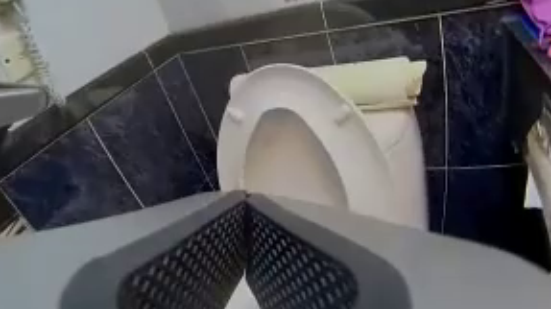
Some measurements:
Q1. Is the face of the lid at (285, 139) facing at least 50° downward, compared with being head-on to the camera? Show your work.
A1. Normal (right, down, forward): x=-0.41, y=0.51, z=-0.75
Result: No.

